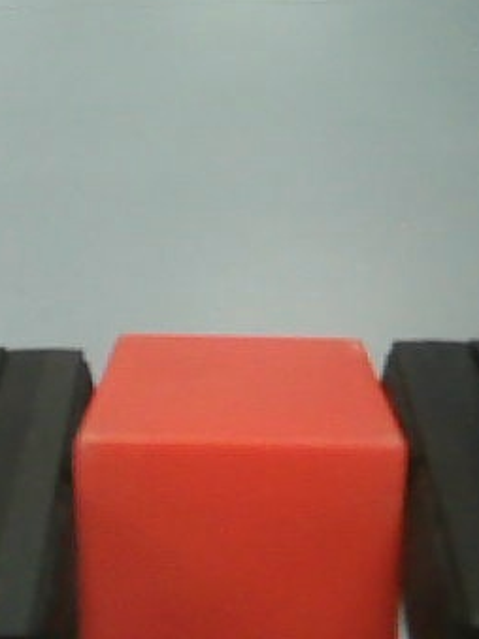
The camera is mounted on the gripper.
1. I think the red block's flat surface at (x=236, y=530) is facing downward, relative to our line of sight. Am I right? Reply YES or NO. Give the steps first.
Normal (right, down, forward): (0.00, 0.40, -0.92)
Result: YES
